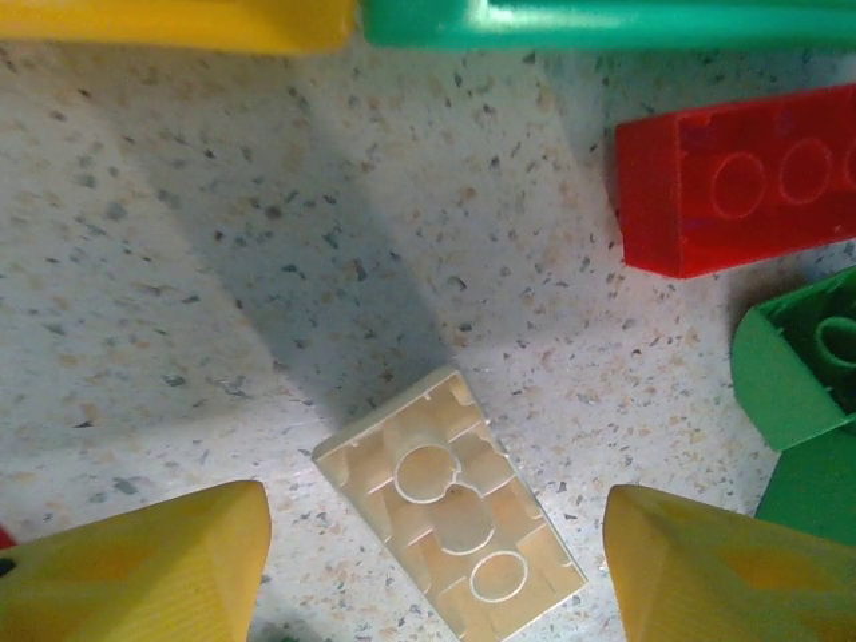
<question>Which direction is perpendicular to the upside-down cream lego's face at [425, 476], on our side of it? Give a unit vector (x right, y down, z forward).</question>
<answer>x=0.33, y=0.19, z=-0.93</answer>
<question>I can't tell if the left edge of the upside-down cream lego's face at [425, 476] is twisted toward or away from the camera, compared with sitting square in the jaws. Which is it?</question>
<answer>Toward</answer>
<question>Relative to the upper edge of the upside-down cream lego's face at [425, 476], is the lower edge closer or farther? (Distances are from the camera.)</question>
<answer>Farther</answer>
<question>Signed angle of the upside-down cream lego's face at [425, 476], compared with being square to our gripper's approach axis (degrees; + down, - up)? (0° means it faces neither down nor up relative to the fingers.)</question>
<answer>-15</answer>
